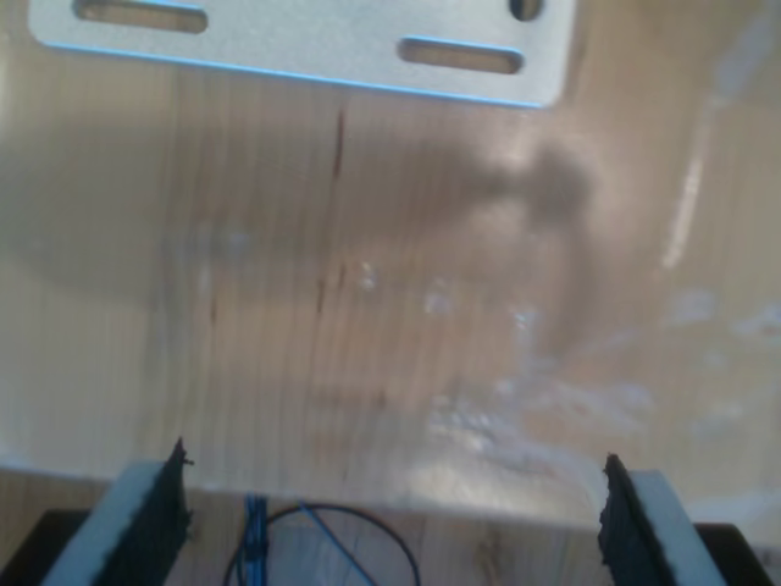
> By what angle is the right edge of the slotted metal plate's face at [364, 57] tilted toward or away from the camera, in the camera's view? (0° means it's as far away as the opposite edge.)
0 deg.
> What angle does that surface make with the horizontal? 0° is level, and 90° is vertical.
2 deg.
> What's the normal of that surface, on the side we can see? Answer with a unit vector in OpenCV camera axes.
(0.03, 0.16, -0.99)
